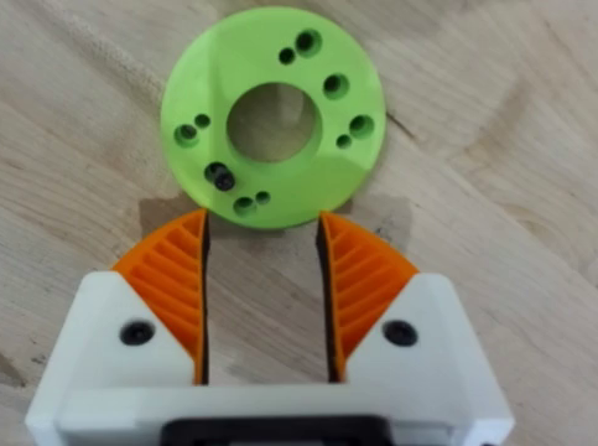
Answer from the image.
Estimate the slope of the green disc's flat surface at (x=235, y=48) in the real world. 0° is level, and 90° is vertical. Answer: 1°
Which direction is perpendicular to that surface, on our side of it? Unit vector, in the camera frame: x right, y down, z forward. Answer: (0.15, 0.42, -0.90)
